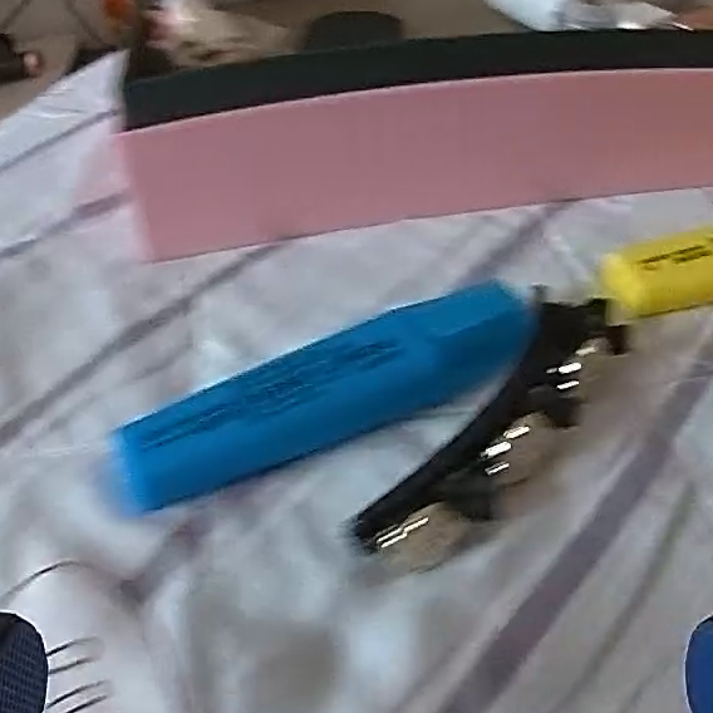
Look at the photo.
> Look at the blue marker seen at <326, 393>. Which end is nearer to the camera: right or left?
the left end
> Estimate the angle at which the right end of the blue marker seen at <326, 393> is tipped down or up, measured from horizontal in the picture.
up by 23 degrees
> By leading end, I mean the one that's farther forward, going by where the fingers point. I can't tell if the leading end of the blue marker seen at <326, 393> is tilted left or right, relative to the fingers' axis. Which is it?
right
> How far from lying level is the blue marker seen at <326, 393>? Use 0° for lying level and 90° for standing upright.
2 degrees
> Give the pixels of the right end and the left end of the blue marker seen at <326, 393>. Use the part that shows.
<531, 305> and <121, 482>
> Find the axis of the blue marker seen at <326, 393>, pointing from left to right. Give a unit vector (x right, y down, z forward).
[0.89, -0.38, 0.26]
